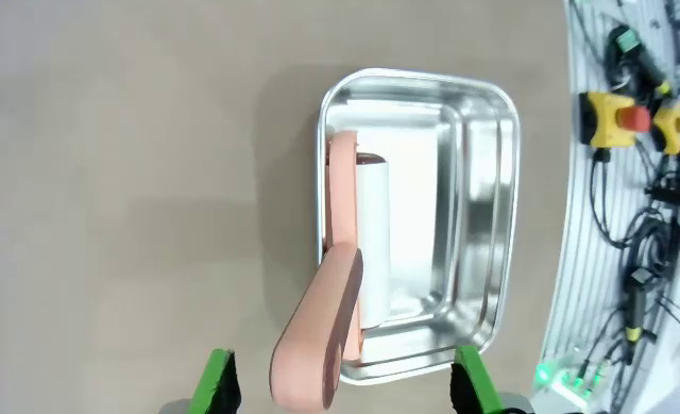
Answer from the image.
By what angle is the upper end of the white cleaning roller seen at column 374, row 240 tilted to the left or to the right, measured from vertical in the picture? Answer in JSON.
{"direction": "left", "degrees": 2}
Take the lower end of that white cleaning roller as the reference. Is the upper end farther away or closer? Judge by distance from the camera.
closer
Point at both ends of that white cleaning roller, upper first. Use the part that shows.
column 370, row 153 and column 376, row 328
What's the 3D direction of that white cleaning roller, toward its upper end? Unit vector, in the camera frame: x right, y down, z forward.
[-0.06, -0.98, -0.18]
